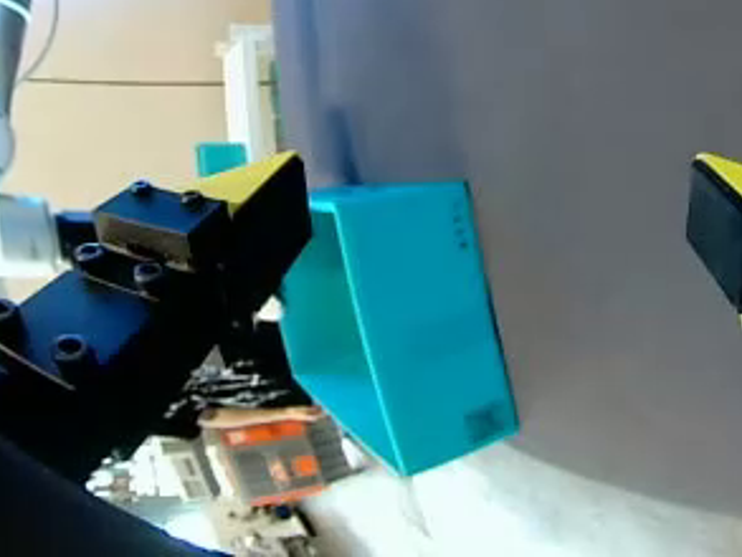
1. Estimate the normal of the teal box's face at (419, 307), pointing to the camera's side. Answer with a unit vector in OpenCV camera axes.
x=0.41, y=0.11, z=-0.90
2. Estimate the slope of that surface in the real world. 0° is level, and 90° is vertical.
88 deg.
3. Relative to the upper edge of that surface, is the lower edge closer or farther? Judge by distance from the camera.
Farther.
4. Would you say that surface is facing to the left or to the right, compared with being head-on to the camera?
Right.
